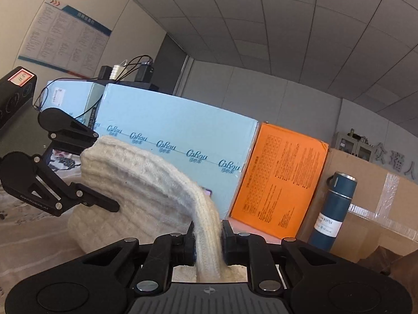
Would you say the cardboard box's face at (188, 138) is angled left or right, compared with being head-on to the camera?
left
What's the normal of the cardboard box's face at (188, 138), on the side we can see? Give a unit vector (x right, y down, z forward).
[-0.12, 0.04, -0.99]
